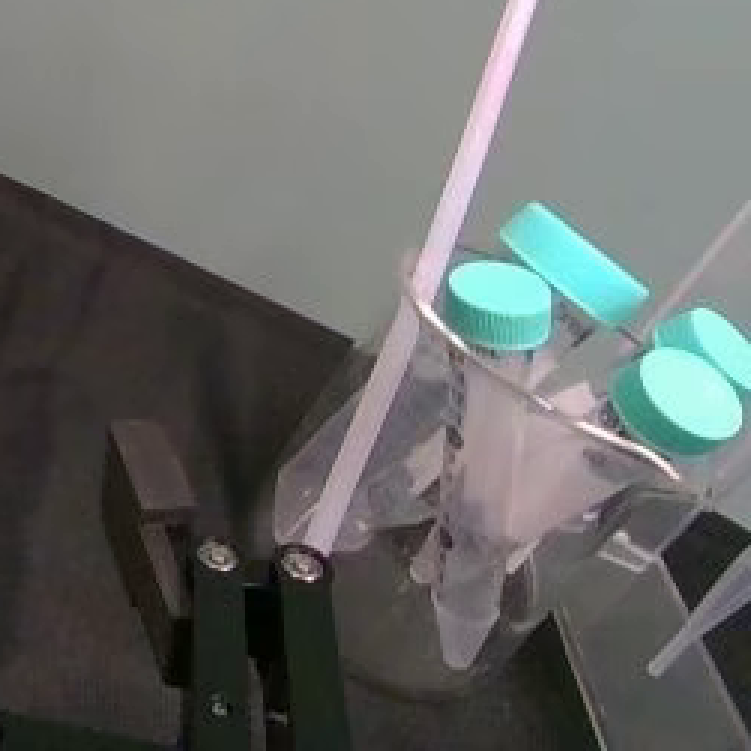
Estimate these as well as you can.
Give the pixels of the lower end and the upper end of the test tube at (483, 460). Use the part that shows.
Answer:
(456, 669) and (508, 264)
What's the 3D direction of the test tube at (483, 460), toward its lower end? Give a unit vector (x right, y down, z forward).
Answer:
x=-0.11, y=0.82, z=0.57
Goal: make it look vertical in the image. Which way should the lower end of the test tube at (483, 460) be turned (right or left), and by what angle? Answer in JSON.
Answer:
{"turn": "right", "degrees": 7}
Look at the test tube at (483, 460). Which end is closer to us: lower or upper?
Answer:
the upper end
